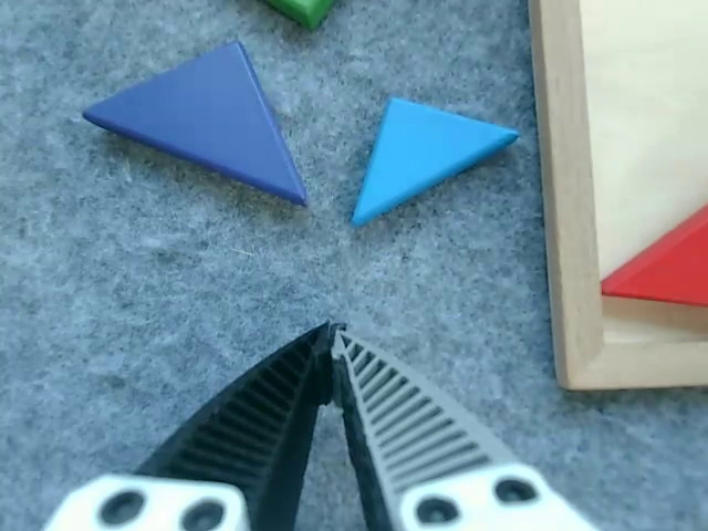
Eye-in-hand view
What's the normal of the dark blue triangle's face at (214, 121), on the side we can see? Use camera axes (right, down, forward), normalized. (-0.05, -0.10, -0.99)
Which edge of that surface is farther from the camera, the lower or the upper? upper
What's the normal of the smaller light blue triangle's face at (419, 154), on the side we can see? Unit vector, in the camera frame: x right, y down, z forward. (-0.06, -0.03, -1.00)
